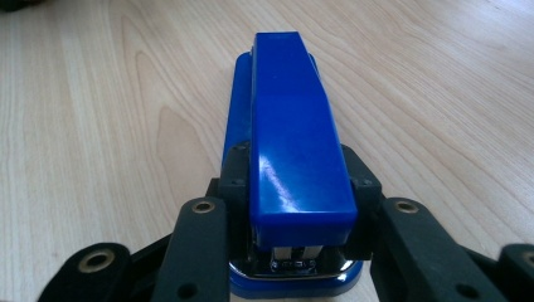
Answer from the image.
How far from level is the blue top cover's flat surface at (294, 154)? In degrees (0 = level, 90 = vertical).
6 degrees
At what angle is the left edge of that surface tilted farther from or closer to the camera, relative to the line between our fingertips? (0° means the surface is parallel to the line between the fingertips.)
0 degrees
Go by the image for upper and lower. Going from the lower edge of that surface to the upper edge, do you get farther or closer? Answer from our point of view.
Farther
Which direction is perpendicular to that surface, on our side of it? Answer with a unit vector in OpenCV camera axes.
(0.00, -0.64, -0.77)
